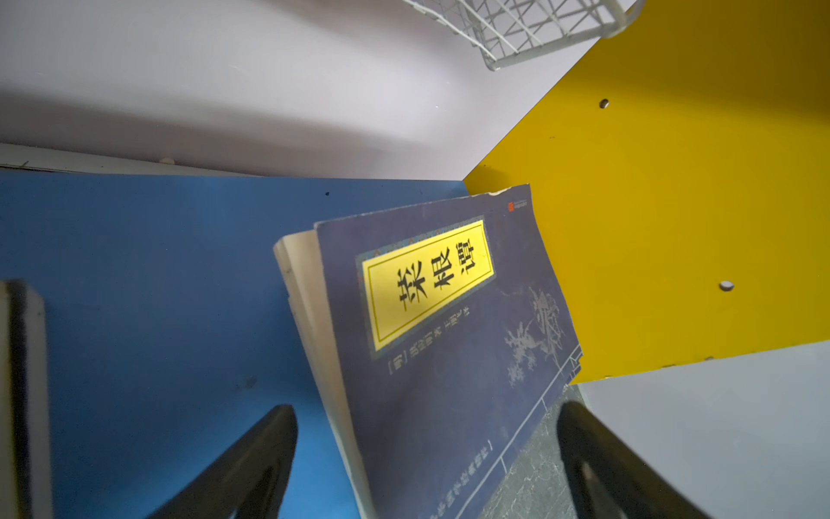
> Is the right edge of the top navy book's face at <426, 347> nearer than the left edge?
No.
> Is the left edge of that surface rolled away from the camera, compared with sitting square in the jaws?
No.
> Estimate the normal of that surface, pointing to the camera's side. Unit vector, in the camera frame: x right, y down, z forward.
(0.66, -0.20, -0.72)
